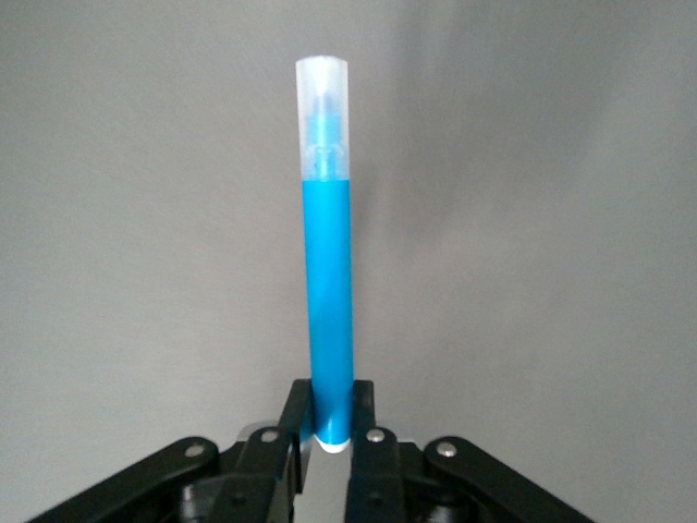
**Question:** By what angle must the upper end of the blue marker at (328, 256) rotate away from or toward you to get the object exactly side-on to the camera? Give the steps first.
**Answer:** Ends: upper (320, 57); lower (337, 451)
Axis, lower to upper (right, down, forward): (-0.03, -0.98, -0.19)
Result: Turn it away from me by 13°.

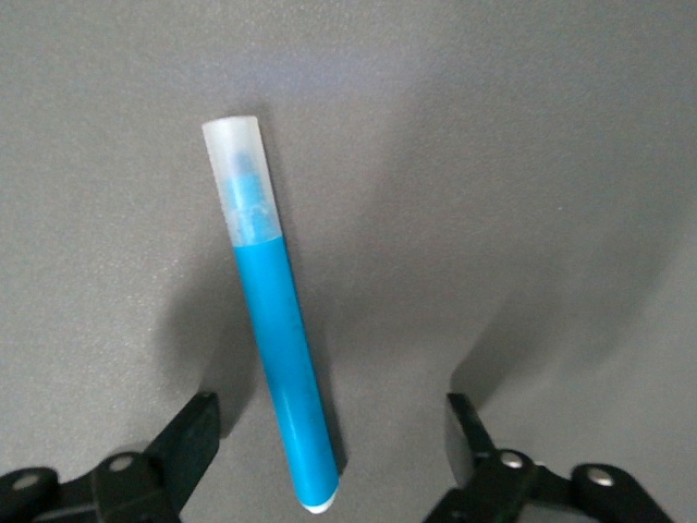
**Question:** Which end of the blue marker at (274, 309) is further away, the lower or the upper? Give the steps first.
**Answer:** Ends: upper (228, 117); lower (322, 511)
Axis, lower to upper (right, down, forward): (-0.18, -0.96, -0.22)
Result: The lower end.

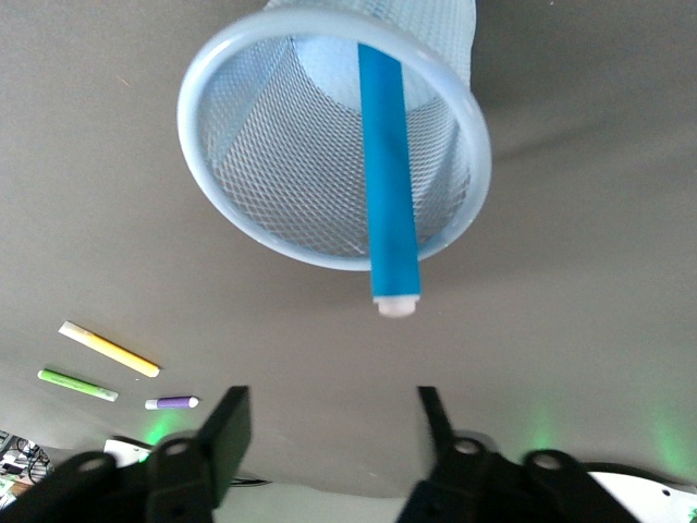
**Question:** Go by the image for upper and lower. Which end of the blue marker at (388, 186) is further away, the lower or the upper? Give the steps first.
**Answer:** Ends: upper (377, 42); lower (398, 316)
Axis, lower to upper (right, down, forward): (-0.06, -0.99, 0.12)
Result: The upper end.

